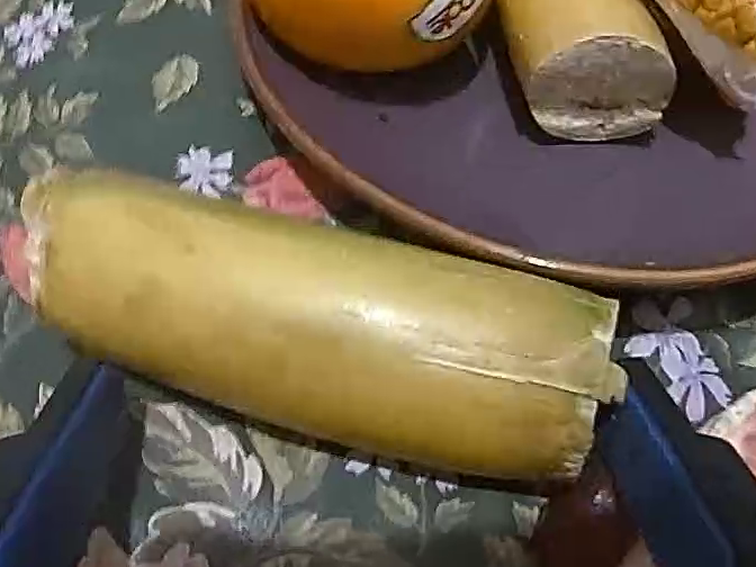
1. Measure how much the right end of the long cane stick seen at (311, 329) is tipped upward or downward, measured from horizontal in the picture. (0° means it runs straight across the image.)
Downward by 18°.
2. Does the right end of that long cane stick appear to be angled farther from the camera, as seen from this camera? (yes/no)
No.
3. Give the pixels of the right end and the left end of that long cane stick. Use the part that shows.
(616, 415) and (13, 222)
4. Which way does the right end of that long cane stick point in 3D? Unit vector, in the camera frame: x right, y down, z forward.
(0.95, 0.29, -0.09)
